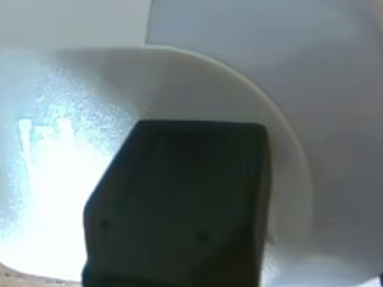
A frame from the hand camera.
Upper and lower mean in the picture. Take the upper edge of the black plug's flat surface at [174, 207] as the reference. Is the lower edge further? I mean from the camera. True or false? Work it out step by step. Normal (right, down, forward): x=-0.03, y=-0.90, z=-0.44
Result: false
